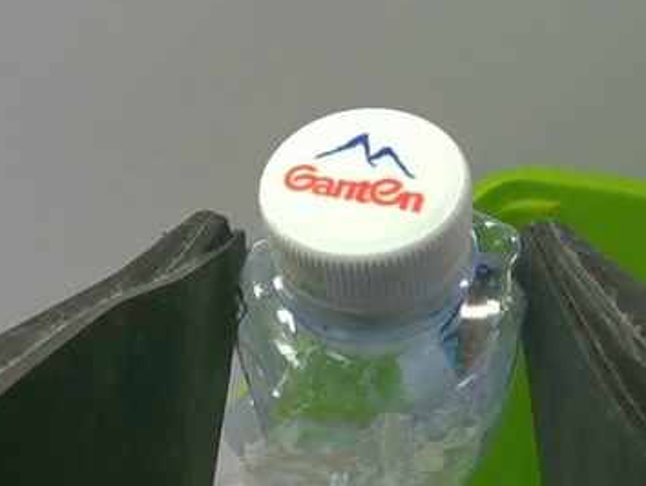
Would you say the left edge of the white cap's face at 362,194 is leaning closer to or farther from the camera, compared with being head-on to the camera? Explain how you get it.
Normal (right, down, forward): (-0.18, -0.55, -0.82)
Result: farther
